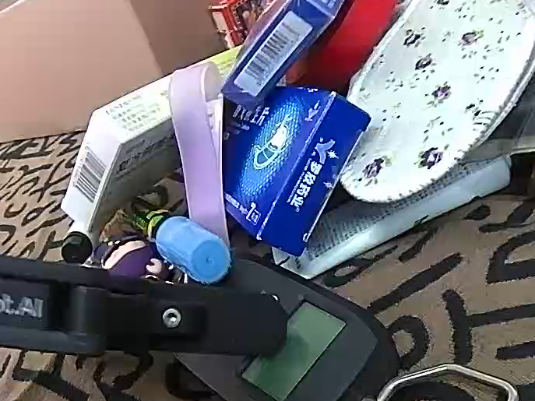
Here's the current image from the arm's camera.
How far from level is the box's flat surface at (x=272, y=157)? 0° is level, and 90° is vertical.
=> 34 degrees.
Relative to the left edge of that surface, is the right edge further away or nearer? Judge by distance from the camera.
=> Nearer.
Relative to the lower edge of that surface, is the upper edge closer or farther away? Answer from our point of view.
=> Farther away.
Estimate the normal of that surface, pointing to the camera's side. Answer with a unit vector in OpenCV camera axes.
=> x=-0.76, y=-0.34, z=-0.55
